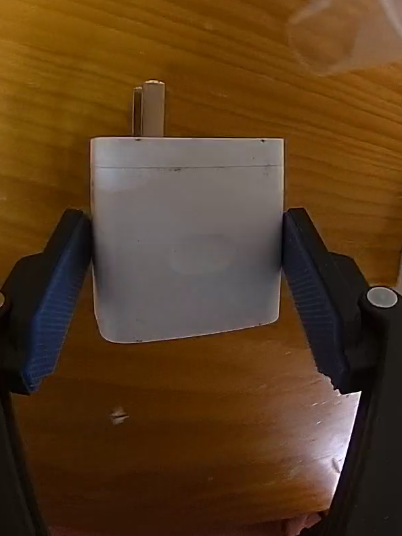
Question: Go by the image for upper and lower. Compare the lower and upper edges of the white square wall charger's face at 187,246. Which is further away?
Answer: Lower

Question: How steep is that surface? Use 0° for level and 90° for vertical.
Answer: 1 degree

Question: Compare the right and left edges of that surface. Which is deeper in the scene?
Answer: Right

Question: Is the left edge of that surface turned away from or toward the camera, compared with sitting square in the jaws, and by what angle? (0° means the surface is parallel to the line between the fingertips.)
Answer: 13 degrees toward

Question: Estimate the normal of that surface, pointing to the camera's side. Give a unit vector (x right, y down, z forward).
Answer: x=0.29, y=0.31, z=-0.91

